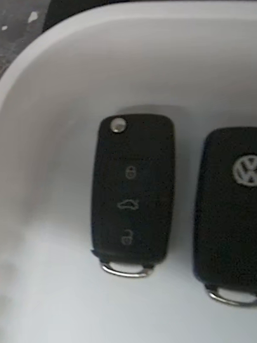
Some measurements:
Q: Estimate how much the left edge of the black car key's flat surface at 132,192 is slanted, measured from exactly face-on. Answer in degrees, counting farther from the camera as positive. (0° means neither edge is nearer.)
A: 3
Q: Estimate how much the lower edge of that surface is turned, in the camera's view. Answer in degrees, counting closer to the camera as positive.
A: 7
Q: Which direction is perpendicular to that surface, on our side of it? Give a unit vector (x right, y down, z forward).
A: x=-0.06, y=-0.15, z=-0.99
